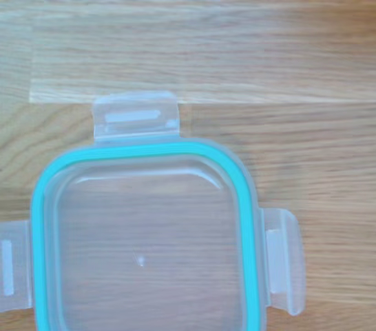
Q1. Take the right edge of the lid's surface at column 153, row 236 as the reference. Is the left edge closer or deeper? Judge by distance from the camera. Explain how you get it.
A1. Normal (right, down, forward): [-0.27, -0.06, -0.96]
Result: Deeper

